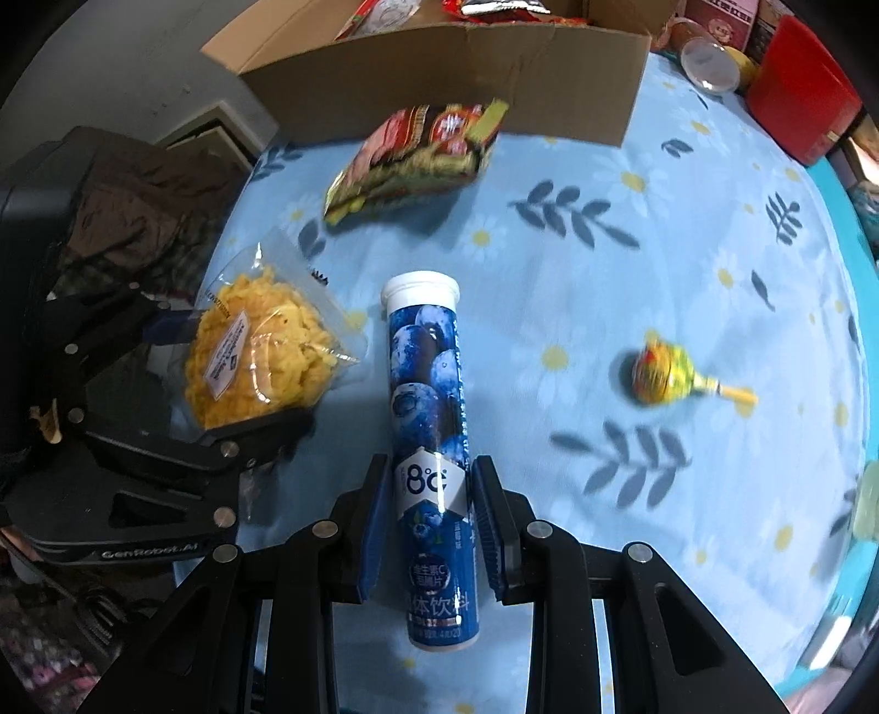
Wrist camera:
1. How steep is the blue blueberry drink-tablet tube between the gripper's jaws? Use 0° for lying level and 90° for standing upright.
4 degrees
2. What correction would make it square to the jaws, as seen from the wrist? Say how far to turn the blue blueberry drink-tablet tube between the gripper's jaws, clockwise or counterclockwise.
turn it clockwise by 5 degrees
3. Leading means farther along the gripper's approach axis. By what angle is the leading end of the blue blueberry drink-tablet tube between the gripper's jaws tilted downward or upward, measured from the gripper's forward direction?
upward by 60 degrees
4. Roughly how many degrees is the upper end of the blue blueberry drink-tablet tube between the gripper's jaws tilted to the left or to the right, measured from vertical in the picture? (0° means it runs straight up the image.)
to the left by 4 degrees
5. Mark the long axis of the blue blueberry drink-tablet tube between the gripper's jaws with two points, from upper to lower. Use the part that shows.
417,271 and 446,651
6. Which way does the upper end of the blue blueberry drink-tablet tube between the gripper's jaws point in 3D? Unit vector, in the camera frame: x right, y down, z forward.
(-0.08, -0.95, 0.31)
